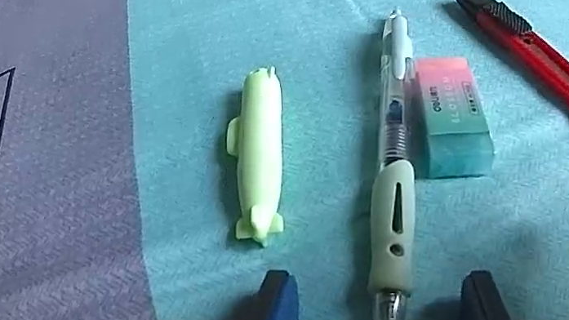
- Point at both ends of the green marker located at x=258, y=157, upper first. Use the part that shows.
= x=257, y=67 and x=261, y=246
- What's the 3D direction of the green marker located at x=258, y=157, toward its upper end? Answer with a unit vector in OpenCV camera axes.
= [-0.05, -0.78, 0.63]
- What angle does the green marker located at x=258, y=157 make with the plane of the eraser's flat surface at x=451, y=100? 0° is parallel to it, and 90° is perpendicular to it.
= 3 degrees
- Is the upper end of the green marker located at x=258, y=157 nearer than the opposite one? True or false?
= false
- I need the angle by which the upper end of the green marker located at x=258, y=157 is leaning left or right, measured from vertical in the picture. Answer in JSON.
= {"direction": "left", "degrees": 1}
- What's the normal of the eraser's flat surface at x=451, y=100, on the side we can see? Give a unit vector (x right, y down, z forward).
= [-0.15, -0.65, -0.74]
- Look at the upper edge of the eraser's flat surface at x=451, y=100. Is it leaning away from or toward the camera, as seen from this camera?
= away
